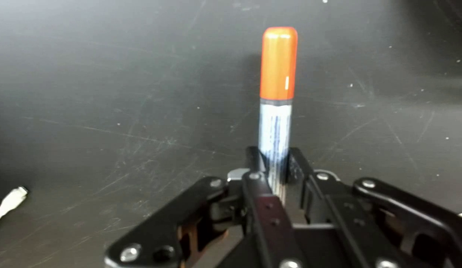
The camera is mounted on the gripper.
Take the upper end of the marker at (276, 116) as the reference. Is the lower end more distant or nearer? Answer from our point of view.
more distant
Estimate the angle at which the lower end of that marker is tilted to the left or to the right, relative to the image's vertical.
2° left
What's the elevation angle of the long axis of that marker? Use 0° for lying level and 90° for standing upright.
6°
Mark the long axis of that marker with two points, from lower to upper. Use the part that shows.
(272, 202) and (279, 27)
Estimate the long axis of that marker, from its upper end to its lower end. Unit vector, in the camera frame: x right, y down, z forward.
x=0.01, y=0.96, z=0.28
